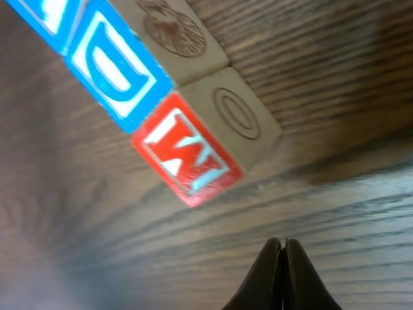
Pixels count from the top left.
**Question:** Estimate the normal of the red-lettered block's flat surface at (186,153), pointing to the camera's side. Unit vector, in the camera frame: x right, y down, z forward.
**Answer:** x=-0.54, y=0.46, z=-0.70

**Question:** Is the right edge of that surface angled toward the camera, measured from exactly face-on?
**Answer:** yes

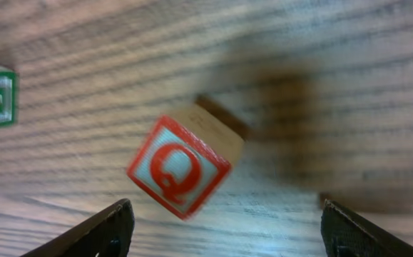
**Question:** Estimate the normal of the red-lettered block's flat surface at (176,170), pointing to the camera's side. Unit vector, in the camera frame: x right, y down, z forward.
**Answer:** x=-0.28, y=0.22, z=-0.93

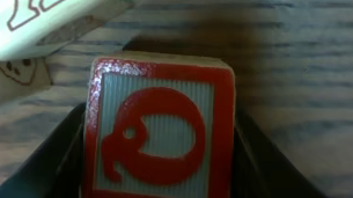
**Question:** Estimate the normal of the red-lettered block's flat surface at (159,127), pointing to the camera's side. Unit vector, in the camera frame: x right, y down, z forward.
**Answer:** x=-0.01, y=0.15, z=-0.99

